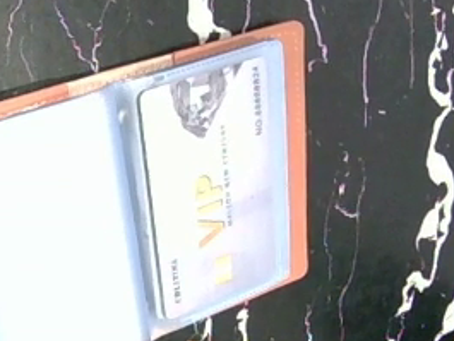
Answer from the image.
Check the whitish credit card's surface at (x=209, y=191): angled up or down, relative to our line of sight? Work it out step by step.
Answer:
Normal (right, down, forward): x=0.66, y=0.20, z=-0.72
Result: Down
